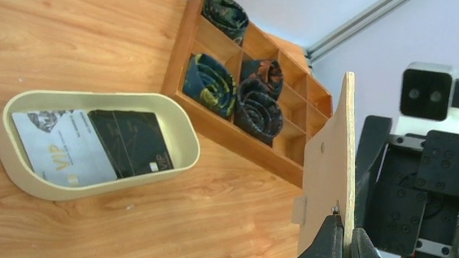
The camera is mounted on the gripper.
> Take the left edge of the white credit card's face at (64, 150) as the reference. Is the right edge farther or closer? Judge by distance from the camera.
Farther
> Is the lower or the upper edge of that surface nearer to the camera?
The lower edge
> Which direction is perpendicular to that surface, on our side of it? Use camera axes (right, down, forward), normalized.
(0.63, -0.42, -0.66)
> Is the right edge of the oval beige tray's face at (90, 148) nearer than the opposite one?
No
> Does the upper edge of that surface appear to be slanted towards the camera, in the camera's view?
No
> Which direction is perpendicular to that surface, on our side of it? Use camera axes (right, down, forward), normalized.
(0.63, -0.41, -0.66)
